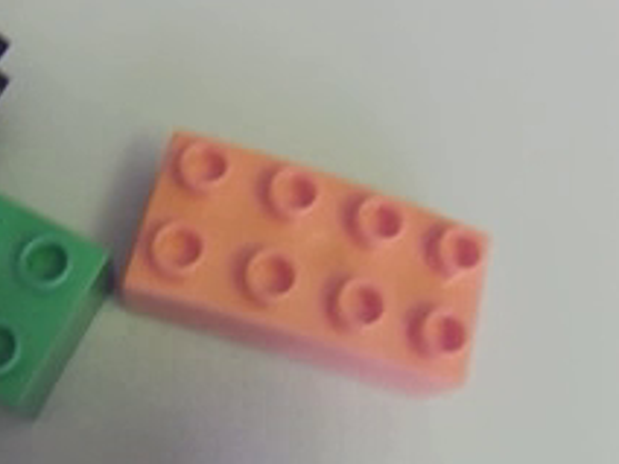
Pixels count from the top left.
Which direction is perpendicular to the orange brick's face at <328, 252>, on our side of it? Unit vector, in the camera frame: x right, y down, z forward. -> [0.23, -0.33, -0.92]
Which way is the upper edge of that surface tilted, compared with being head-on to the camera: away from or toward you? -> Away
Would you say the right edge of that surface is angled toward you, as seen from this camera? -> Nope
